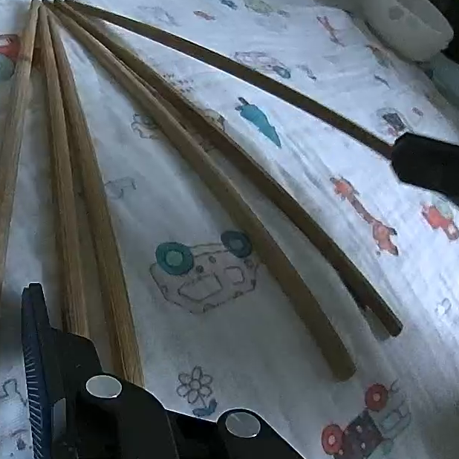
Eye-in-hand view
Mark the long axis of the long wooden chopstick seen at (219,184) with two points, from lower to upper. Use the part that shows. (351,376) and (58,10)
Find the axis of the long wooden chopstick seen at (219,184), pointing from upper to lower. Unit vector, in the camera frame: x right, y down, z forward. [0.61, 0.77, -0.20]
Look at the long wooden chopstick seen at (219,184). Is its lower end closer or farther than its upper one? closer
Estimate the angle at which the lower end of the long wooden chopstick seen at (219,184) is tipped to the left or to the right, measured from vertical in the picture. right by 39°
